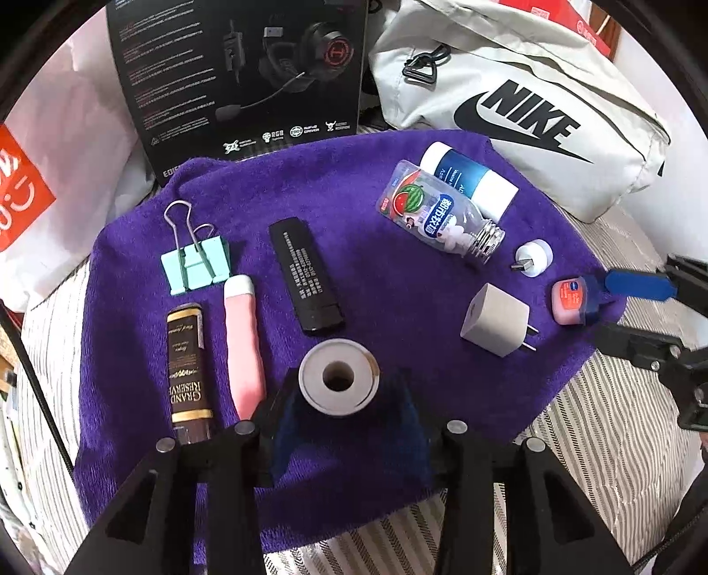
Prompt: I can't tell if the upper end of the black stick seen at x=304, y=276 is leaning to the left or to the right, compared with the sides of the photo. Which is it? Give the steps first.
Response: Ends: upper x=284, y=218; lower x=326, y=333
Result: To the left.

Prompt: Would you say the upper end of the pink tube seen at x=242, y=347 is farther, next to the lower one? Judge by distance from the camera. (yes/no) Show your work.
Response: Ends: upper x=238, y=275; lower x=252, y=418
Axis, lower to upper (right, down, forward): (-0.25, -0.84, 0.49)
Result: Yes.

